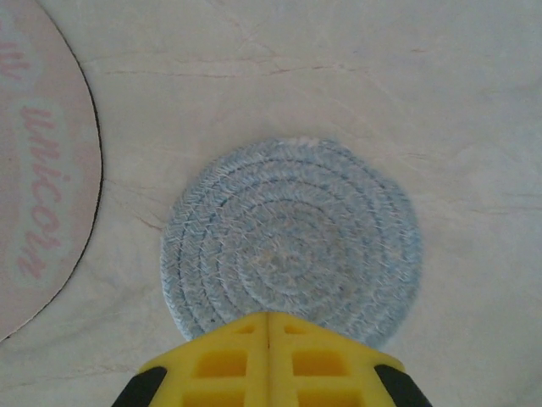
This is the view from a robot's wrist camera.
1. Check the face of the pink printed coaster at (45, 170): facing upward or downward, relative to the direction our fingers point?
up
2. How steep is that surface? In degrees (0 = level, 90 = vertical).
0°
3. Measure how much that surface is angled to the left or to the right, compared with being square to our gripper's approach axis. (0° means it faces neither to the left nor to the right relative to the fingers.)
3° right
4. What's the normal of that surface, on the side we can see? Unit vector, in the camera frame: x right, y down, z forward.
[0.06, 0.02, -1.00]
